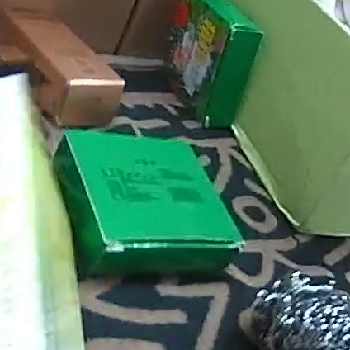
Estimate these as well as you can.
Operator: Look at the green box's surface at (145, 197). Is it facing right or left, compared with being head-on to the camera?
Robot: Right
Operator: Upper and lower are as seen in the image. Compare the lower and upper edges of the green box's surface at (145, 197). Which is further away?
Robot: Upper
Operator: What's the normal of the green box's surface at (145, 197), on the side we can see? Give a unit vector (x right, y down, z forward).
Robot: (0.38, -0.73, -0.57)
